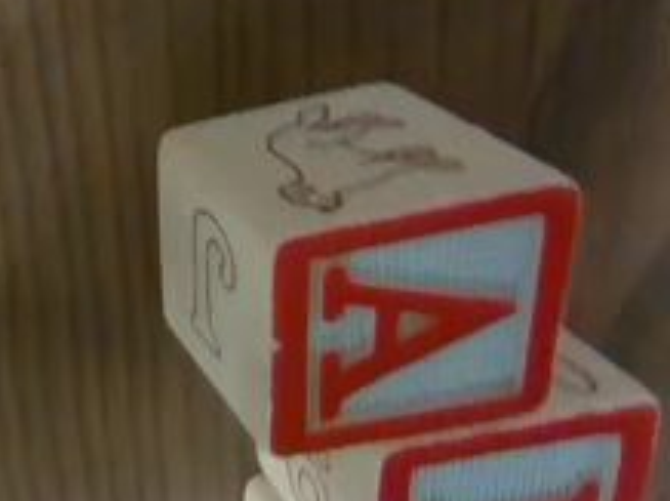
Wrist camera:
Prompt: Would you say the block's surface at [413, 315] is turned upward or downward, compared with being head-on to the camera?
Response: Down.

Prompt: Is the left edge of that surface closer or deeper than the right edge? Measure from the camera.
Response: Closer.

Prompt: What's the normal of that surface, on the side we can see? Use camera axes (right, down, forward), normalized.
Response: x=0.46, y=0.45, z=-0.76

